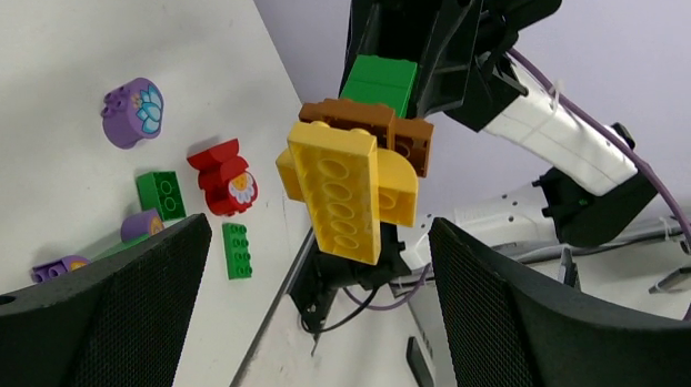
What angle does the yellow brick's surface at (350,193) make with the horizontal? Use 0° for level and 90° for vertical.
72 degrees.
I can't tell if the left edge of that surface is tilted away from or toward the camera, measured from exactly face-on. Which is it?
Away.
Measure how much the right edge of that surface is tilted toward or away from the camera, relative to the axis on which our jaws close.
17 degrees toward.
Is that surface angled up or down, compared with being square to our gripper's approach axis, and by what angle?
5 degrees down.
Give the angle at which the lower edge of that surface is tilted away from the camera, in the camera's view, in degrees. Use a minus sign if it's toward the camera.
58
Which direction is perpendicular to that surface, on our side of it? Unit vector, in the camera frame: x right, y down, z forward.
(-0.30, 0.81, -0.51)
